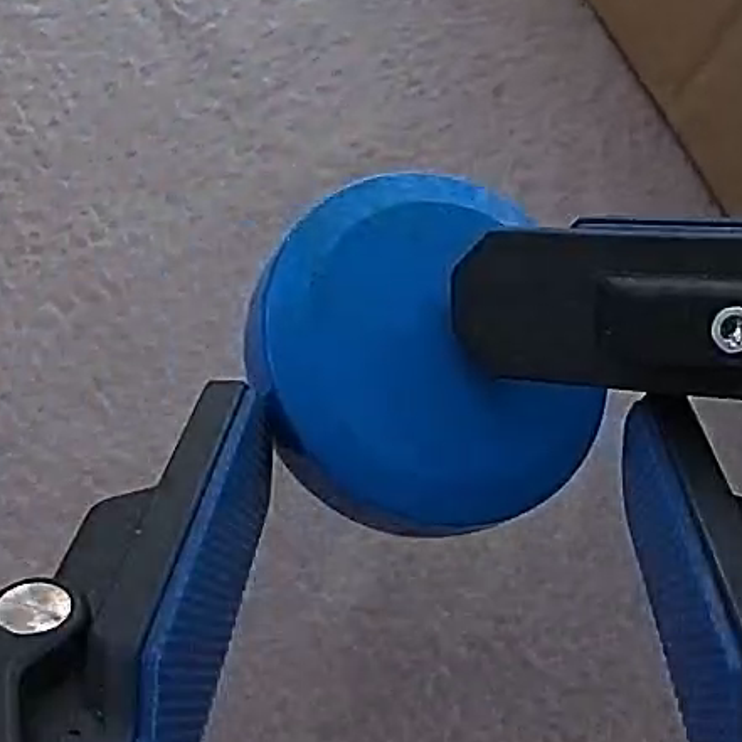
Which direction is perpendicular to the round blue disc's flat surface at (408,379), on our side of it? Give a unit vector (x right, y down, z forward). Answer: (0.08, -0.23, -0.97)
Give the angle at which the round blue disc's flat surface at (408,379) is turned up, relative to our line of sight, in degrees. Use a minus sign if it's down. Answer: 13
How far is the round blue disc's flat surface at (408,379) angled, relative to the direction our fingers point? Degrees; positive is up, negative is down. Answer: 41
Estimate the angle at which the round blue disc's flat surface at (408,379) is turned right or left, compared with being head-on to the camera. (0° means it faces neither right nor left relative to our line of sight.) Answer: 7° right
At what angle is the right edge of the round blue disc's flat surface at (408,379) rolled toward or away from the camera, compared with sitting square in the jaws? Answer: 8° away
